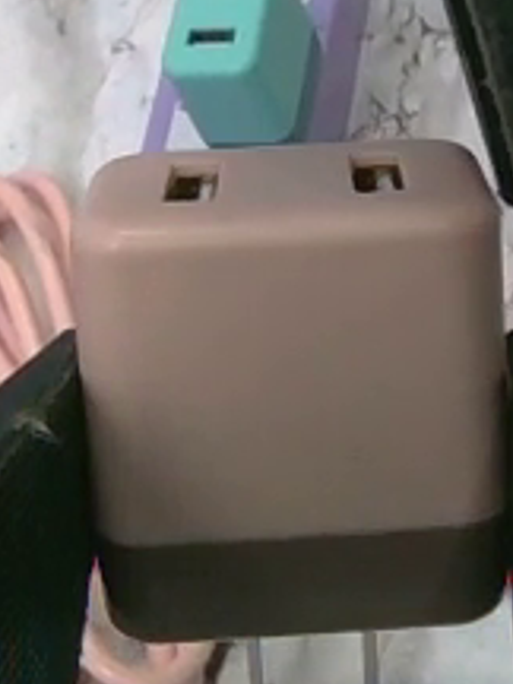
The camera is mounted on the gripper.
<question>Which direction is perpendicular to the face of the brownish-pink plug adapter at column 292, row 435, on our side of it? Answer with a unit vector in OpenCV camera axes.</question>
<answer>(-0.06, 0.36, -0.93)</answer>
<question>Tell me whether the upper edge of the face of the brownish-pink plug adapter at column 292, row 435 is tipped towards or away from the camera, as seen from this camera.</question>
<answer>Towards.</answer>
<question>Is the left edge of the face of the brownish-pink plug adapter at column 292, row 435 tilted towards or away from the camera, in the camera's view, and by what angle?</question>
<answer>Away by 2°.</answer>
